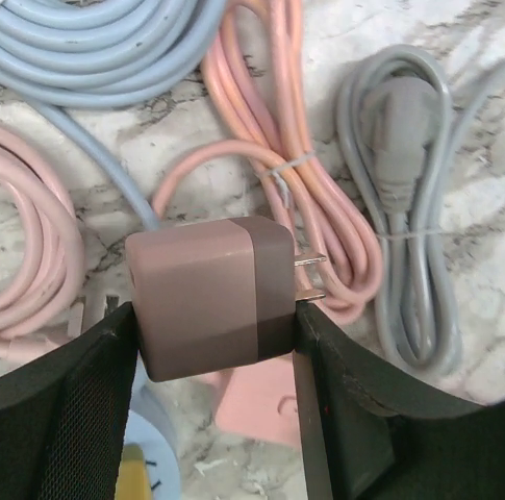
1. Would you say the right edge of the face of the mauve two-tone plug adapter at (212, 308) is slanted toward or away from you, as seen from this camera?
away
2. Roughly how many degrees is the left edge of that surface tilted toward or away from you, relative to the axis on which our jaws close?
toward by 10°
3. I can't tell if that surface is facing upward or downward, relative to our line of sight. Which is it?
down
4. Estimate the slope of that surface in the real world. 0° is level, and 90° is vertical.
9°
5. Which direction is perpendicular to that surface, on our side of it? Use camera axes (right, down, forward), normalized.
[0.21, 0.35, -0.92]
